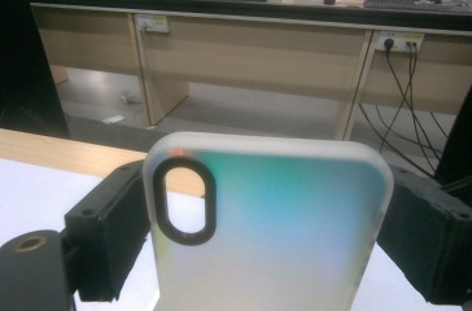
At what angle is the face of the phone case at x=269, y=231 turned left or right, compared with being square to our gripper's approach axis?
4 degrees left
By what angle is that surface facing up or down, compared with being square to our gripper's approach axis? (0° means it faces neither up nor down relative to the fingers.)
9 degrees down
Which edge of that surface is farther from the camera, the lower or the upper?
lower
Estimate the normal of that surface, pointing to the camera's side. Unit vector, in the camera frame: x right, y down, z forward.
(-0.05, 0.45, -0.89)
